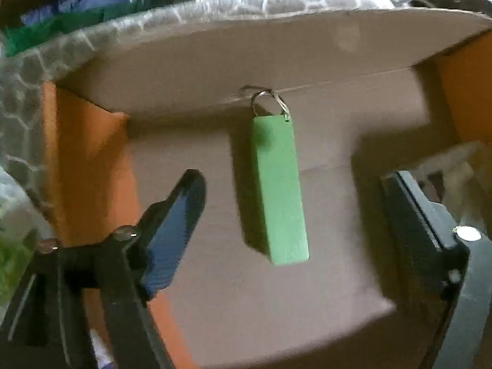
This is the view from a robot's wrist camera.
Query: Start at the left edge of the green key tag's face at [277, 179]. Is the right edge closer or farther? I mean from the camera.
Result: farther
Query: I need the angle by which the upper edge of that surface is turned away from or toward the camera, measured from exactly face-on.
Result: toward by 1°
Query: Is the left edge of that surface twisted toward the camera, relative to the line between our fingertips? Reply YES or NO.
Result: YES
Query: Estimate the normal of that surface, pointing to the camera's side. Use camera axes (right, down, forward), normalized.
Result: (0.08, 0.04, -1.00)
